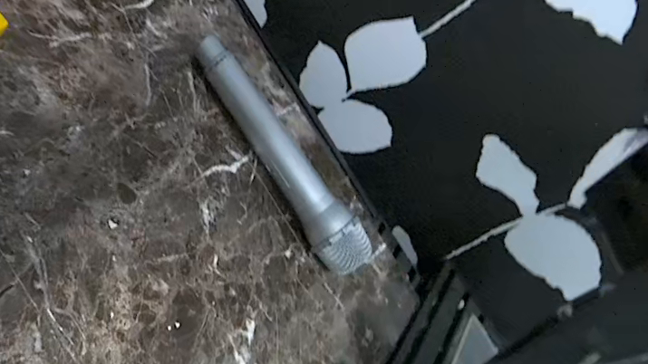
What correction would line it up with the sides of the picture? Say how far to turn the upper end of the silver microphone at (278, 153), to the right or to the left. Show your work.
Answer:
Ends: upper (202, 40); lower (357, 269)
Result: Turn it to the right by 34°
